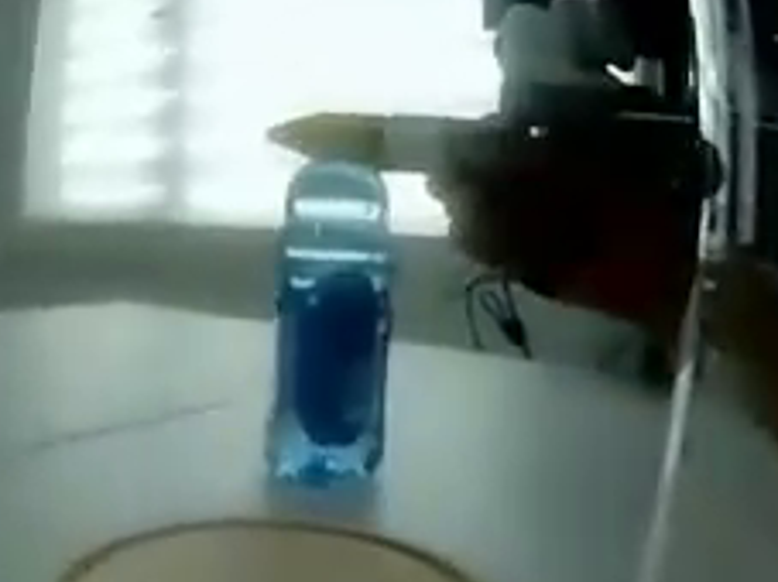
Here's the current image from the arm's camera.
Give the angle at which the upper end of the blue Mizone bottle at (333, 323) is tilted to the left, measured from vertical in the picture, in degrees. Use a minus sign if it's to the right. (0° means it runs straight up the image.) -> -2
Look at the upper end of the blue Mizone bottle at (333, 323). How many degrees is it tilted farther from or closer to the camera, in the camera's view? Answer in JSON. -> {"direction": "closer", "degrees": 6}
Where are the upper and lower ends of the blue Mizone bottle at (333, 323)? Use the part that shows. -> (338, 162) and (327, 483)
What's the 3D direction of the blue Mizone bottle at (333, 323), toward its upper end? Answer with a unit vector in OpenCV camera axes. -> [0.04, -1.00, -0.06]
